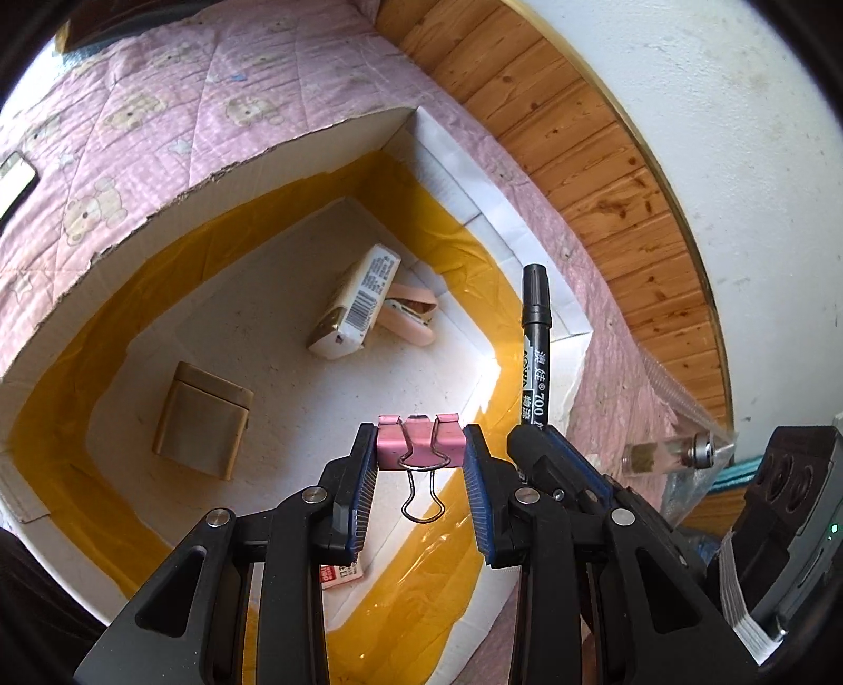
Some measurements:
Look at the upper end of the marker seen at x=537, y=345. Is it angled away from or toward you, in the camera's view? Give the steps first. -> Ends: upper x=533, y=263; lower x=535, y=426
Axis, lower to upper (right, down, forward): x=0.07, y=-0.97, z=0.21
Result: away from me
